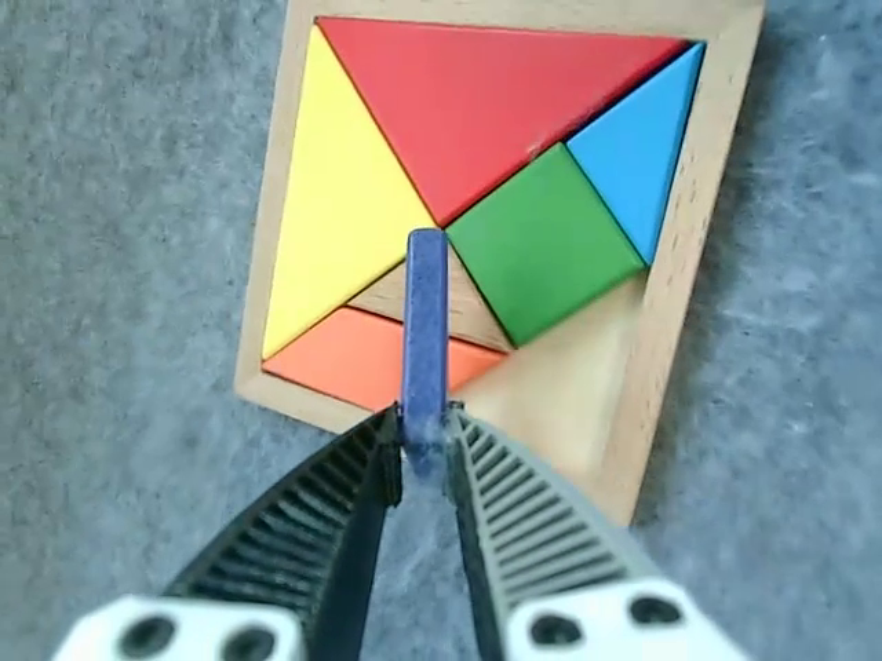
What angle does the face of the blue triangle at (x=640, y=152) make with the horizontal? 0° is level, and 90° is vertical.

1 degree.

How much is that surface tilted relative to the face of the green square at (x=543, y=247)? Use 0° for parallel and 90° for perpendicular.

1 degree.

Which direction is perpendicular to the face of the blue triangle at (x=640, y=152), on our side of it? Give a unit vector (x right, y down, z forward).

x=-0.40, y=0.07, z=-0.92

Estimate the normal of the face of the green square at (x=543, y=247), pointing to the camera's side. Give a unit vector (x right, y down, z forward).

x=-0.41, y=0.06, z=-0.91

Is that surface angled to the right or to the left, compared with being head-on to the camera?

To the left.

